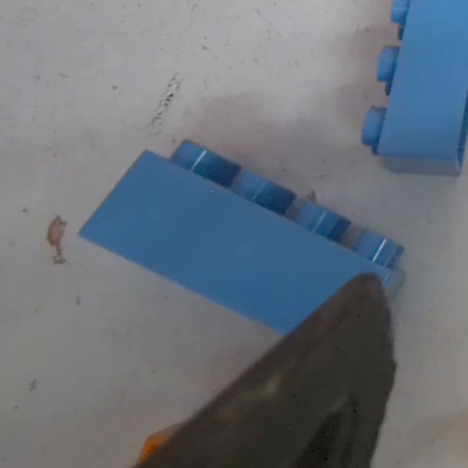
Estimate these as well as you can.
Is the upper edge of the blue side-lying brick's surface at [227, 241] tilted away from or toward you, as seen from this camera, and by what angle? Away by 5°.
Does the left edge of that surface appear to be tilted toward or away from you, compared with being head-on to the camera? Away.
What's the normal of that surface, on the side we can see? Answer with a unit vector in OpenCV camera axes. [-0.28, -0.10, -0.96]
